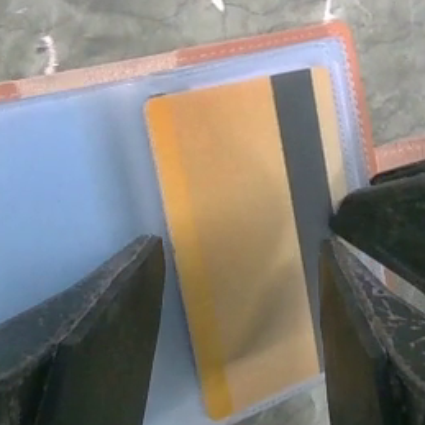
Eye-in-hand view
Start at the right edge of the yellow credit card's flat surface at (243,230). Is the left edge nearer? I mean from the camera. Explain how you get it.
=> Normal (right, down, forward): [0.41, 0.11, -0.90]
Result: Yes.
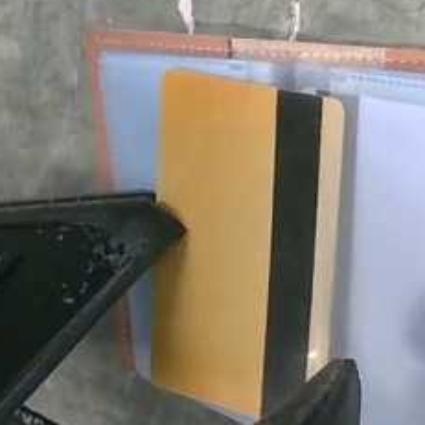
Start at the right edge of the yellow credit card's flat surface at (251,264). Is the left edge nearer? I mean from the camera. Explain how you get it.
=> Normal (right, down, forward): [-0.68, 0.16, -0.71]
Result: No.
